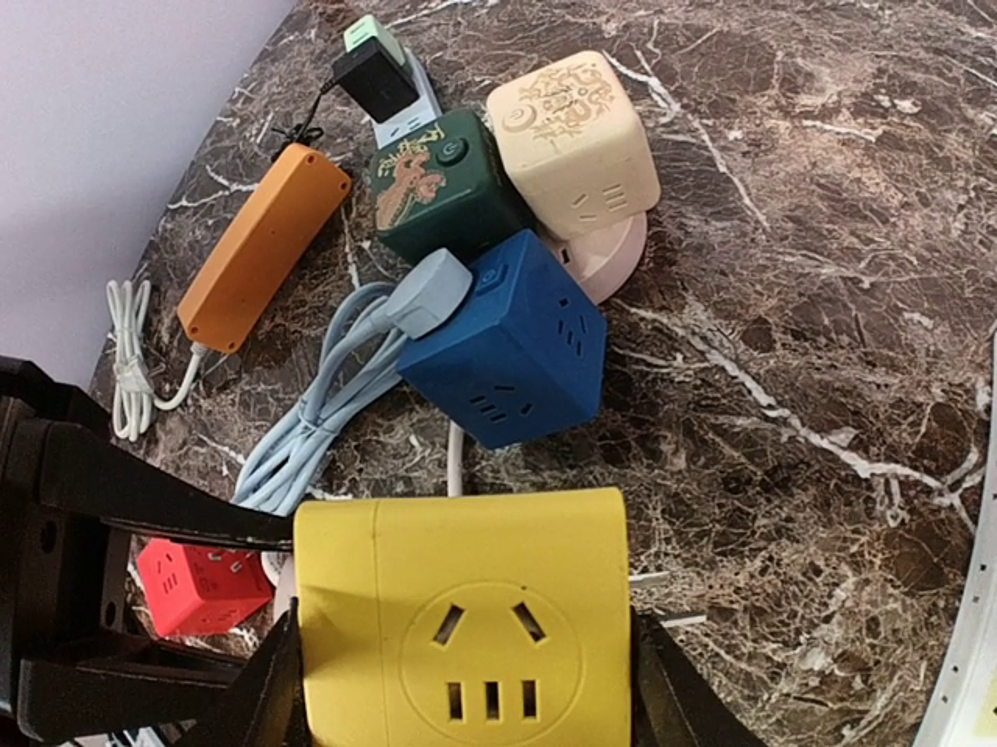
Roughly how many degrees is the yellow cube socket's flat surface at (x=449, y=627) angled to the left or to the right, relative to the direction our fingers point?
4 degrees to the left

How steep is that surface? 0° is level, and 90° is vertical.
22 degrees

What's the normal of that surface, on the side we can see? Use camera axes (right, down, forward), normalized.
x=-0.03, y=-0.22, z=-0.97

